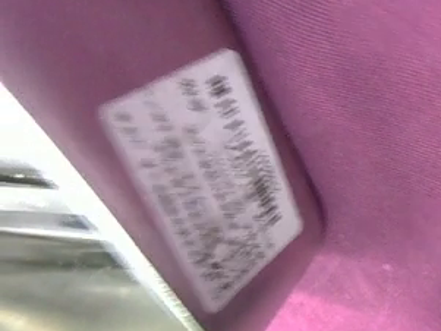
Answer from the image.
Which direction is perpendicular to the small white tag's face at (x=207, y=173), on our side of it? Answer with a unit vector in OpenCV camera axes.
(0.74, -0.01, -0.67)

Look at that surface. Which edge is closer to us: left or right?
left

